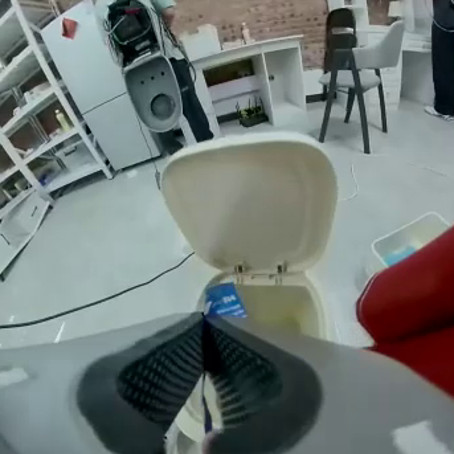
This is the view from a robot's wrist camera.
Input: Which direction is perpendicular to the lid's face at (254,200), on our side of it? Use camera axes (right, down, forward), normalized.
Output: [-0.13, 0.81, -0.57]
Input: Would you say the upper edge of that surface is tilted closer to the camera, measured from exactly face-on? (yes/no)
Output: yes
